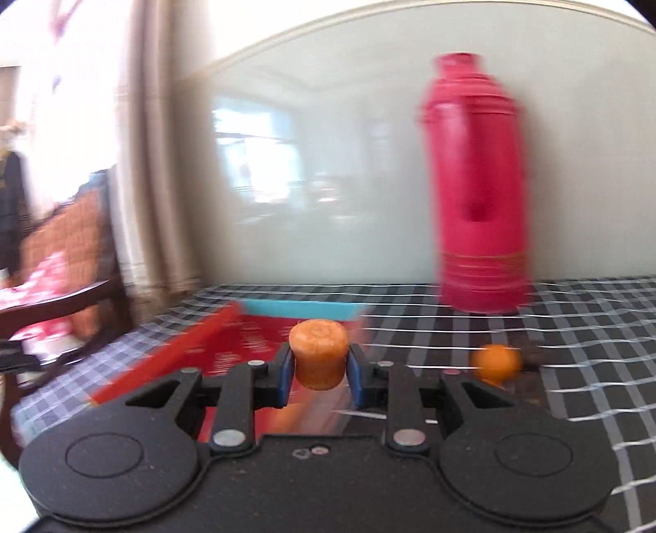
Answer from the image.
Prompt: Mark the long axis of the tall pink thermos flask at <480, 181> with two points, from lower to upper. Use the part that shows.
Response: <483, 313> and <455, 53>

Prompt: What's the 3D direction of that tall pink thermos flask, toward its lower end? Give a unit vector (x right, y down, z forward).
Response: x=0.17, y=0.94, z=0.29

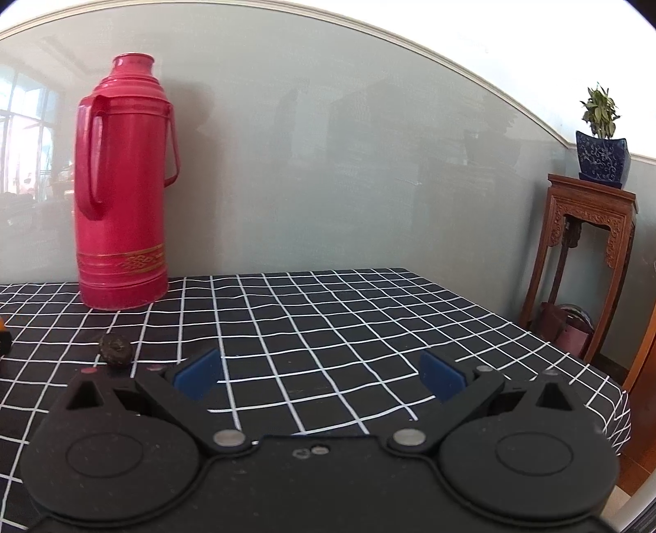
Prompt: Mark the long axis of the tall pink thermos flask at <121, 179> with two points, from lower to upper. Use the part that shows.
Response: <129, 308> and <136, 53>

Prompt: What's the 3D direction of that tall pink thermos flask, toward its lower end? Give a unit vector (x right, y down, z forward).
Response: x=-0.11, y=0.95, z=0.29

